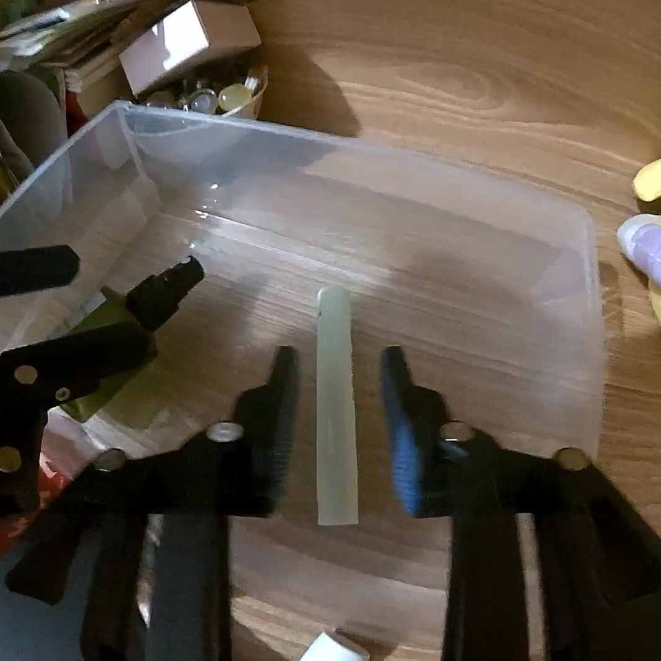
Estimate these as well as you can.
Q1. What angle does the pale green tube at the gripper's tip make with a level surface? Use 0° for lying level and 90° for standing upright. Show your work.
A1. Ends: lower (336,526); upper (334,284)
Axis, upper to lower (right, down, forward): x=0.00, y=0.89, z=-0.46
Up: x=0.00, y=-0.46, z=-0.89
Result: 0 deg

